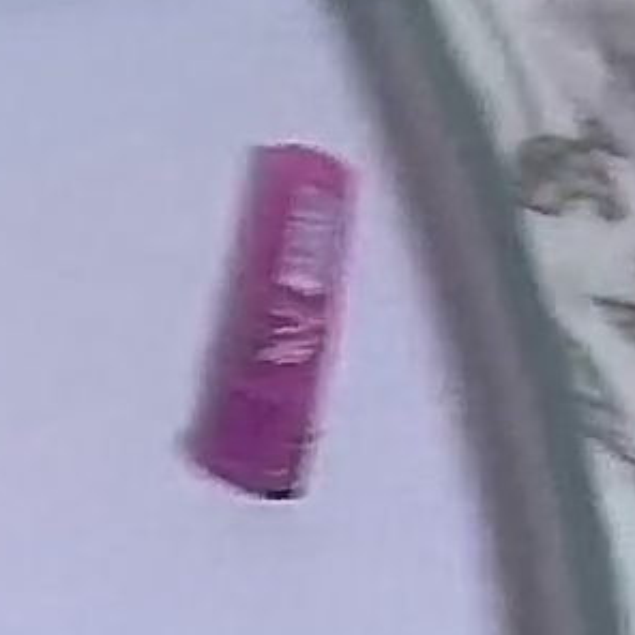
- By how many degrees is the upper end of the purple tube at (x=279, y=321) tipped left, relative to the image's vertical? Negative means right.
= -11
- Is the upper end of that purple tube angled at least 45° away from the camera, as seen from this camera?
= No.
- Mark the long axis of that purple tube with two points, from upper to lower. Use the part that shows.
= (x=306, y=145) and (x=241, y=495)
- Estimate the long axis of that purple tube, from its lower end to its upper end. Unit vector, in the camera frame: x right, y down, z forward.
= [0.17, -0.81, 0.57]
